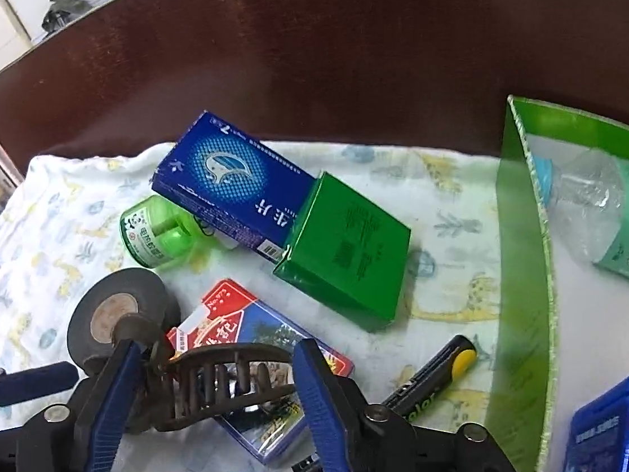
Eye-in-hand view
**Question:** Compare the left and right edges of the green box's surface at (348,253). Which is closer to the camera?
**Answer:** Left

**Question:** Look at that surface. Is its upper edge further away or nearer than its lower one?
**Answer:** Further away

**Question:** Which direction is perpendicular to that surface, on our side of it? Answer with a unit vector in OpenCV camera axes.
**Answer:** (0.47, -0.43, -0.77)

